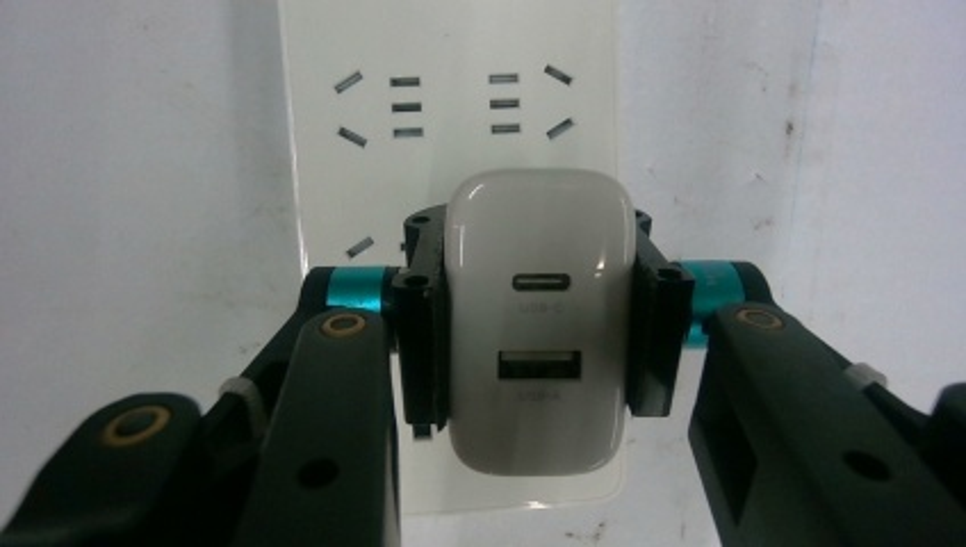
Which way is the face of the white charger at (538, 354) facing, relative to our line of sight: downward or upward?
Downward.
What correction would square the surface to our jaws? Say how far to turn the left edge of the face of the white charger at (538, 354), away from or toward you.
Turn it toward me by 1°.
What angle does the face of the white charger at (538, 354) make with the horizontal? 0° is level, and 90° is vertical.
6°.
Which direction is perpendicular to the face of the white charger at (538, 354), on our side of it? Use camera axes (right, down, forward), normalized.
x=-0.01, y=0.17, z=-0.98
